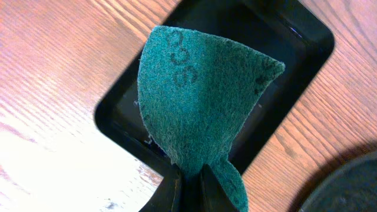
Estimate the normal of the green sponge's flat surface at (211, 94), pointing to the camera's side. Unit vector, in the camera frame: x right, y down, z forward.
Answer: [0.02, -0.04, -1.00]
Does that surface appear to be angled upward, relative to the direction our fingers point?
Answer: Yes.
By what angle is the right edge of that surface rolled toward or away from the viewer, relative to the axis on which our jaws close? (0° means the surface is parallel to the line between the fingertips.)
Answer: Away from the viewer by 1 degree.
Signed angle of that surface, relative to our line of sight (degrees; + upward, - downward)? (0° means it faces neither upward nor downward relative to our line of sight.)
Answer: 6
